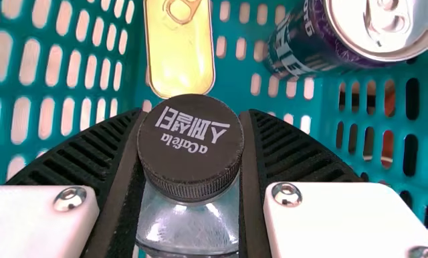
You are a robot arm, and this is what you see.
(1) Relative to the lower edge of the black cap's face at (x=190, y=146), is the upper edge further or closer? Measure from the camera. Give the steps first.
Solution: Normal (right, down, forward): (0.01, -0.55, -0.83)
Result: further
